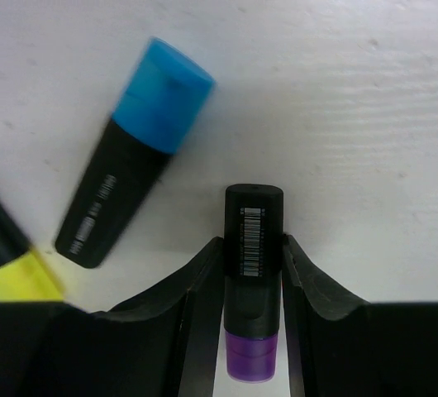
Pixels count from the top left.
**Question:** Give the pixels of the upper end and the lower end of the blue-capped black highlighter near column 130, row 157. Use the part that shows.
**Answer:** column 185, row 55 and column 74, row 263

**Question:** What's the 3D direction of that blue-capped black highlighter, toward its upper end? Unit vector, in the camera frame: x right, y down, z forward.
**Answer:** (0.52, -0.72, -0.47)

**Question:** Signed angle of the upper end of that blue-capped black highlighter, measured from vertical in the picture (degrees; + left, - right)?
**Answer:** -28

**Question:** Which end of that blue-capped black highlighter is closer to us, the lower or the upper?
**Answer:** the upper end

